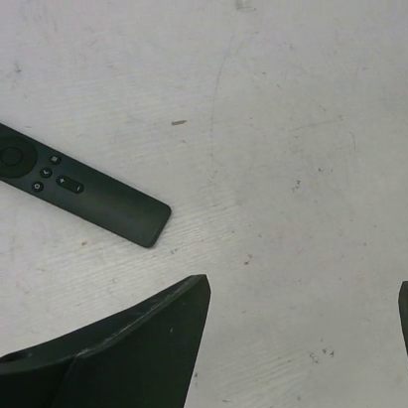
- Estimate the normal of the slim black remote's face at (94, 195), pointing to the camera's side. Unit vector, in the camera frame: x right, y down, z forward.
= (0.00, -0.24, -0.97)
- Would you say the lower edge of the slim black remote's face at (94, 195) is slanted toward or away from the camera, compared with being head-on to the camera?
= toward the camera
